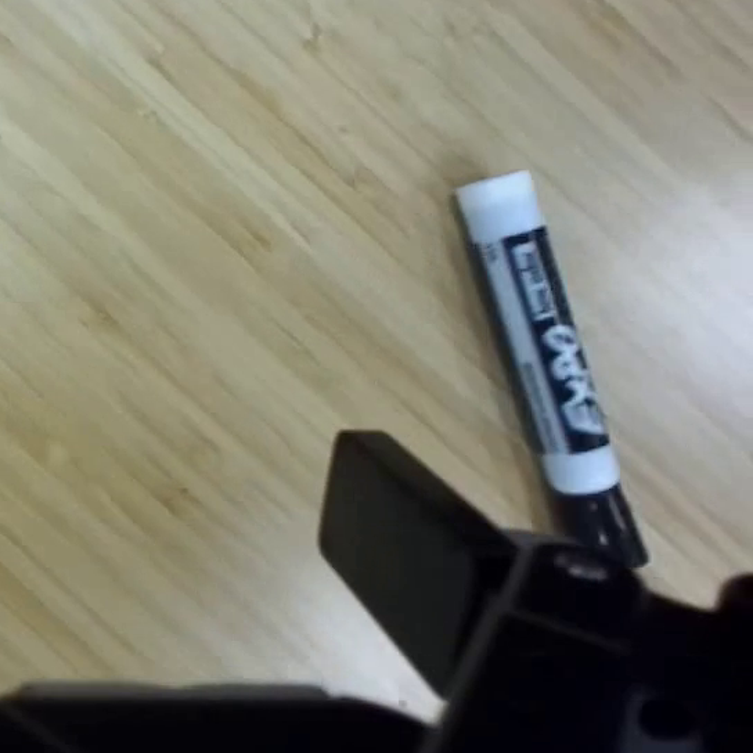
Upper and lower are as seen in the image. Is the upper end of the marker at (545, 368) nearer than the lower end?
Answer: yes
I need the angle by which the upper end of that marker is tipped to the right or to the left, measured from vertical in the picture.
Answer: left by 17°
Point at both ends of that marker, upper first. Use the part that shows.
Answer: (488, 179) and (606, 569)
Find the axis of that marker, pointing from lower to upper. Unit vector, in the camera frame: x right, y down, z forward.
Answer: (-0.25, -0.95, -0.19)
